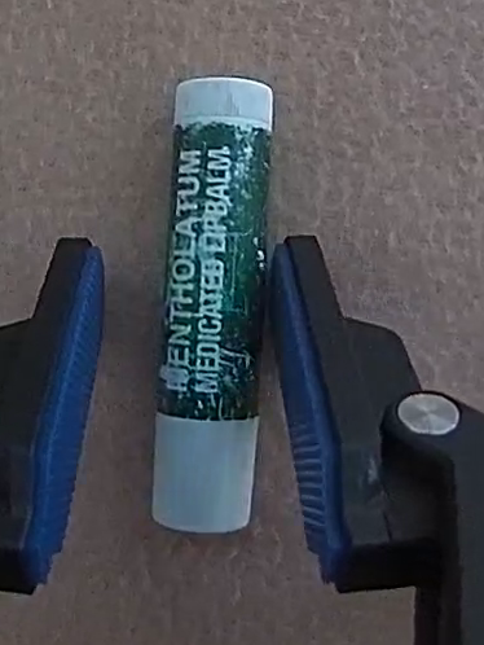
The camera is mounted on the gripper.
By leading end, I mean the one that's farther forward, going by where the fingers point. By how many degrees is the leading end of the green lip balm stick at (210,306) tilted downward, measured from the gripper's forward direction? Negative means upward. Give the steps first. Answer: Ends: upper (219,77); lower (199,532)
Axis, lower to upper (right, down, forward): [0.04, -1.00, -0.07]
Fingers: [-0.07, -0.56, 0.83]
Result: -60
